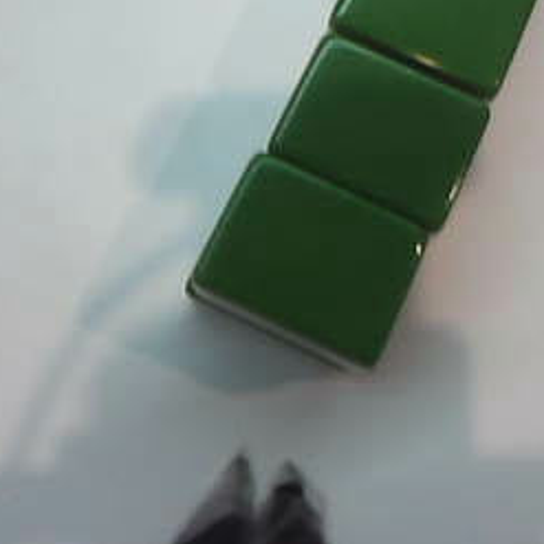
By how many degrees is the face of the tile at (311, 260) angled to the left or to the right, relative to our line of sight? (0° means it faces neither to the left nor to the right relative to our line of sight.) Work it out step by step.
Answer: Normal (right, down, forward): x=0.02, y=-0.14, z=-0.99
Result: 3° to the right
